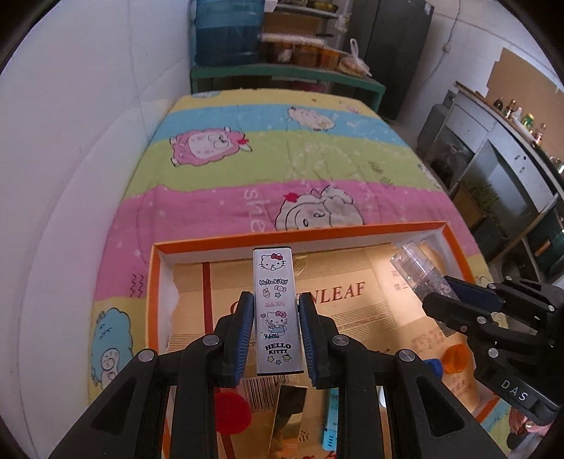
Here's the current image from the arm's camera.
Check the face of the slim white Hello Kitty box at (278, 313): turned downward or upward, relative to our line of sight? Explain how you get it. Normal (right, down, forward): (0.09, -0.59, -0.80)
Result: Upward.
